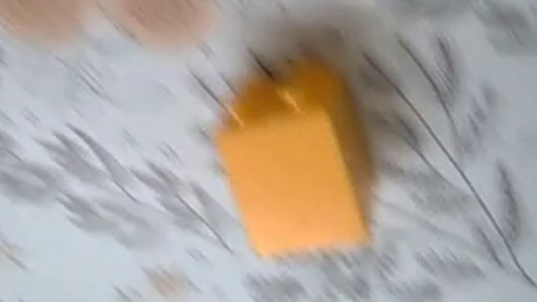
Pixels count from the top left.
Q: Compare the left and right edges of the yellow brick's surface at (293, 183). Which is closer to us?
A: The right edge.
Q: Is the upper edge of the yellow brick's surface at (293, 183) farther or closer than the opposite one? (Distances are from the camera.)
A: Closer.
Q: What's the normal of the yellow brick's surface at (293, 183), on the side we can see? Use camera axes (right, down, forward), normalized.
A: [-0.17, 0.40, -0.90]
